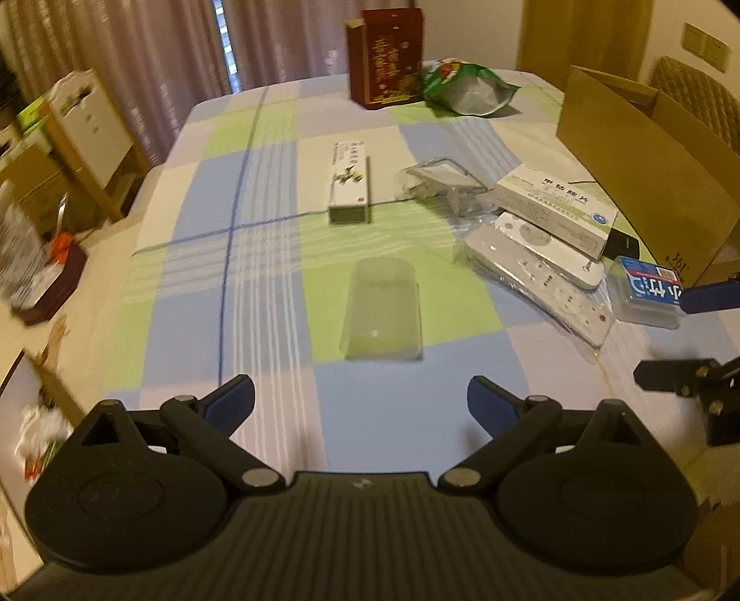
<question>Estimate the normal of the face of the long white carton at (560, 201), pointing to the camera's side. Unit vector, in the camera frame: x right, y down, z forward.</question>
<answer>(-0.04, -0.64, -0.77)</answer>
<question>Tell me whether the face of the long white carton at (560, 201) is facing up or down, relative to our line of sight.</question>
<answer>up</answer>
